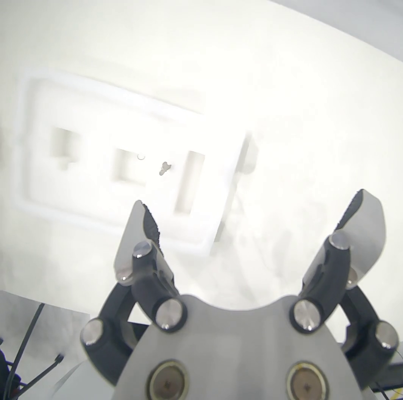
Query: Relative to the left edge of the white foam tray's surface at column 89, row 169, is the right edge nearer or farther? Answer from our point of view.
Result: nearer
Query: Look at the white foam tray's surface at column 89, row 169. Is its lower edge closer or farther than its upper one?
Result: farther
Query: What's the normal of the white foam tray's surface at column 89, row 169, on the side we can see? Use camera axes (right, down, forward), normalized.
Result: (-0.12, 0.27, -0.95)
